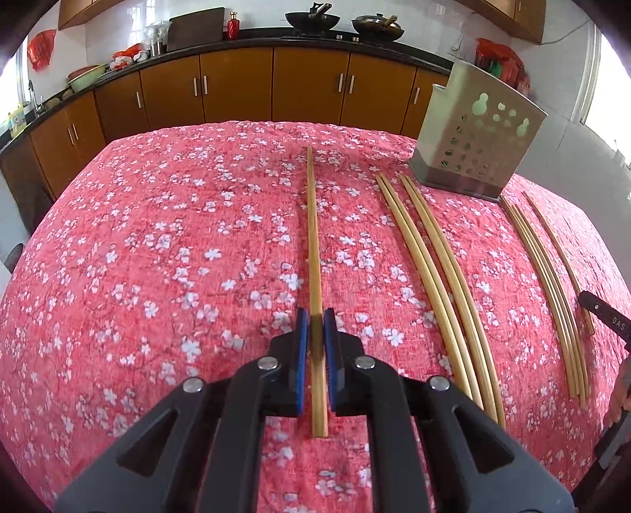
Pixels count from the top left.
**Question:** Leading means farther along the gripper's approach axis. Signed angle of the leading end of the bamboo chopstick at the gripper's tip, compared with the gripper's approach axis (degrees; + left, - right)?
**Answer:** 2

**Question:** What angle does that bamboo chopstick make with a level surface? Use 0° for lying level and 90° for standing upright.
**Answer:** 0 deg

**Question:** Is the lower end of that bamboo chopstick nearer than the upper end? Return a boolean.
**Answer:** true

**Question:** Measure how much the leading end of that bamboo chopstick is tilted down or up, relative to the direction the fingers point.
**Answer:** 36 deg up

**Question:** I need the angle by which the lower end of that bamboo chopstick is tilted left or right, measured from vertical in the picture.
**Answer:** 2 deg right

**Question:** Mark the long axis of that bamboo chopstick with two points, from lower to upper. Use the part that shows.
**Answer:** (321, 438) and (309, 146)

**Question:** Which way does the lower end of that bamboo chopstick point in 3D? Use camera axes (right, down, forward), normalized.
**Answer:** x=0.04, y=0.78, z=-0.63

